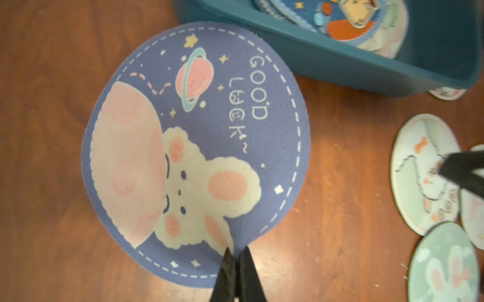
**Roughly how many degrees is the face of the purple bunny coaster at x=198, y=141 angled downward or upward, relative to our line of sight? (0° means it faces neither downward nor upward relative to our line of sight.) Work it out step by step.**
Normal (right, down, forward): x=-0.17, y=-0.02, z=-0.98
Result: up by 4 degrees

